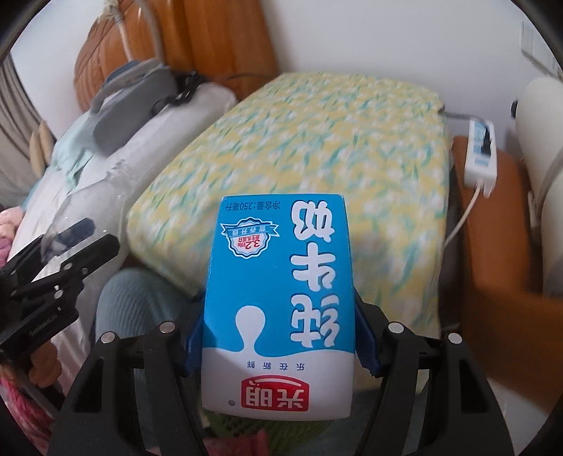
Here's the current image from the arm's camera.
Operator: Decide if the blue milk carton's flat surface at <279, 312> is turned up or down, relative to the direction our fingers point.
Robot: up
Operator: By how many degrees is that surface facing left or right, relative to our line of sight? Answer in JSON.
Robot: {"direction": "left", "degrees": 4}
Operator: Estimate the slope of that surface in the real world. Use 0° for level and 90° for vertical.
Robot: 10°
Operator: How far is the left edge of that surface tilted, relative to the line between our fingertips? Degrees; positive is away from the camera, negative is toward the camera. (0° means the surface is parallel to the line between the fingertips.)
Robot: 4
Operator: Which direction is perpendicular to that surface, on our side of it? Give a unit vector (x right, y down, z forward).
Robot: [-0.06, -0.46, -0.88]
